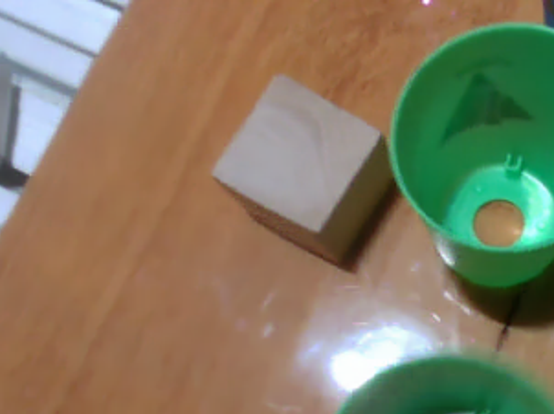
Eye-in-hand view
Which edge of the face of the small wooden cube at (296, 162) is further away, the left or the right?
the left edge
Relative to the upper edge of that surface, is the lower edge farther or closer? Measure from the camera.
closer
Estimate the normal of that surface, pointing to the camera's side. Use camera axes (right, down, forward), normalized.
[-0.23, -0.27, -0.93]
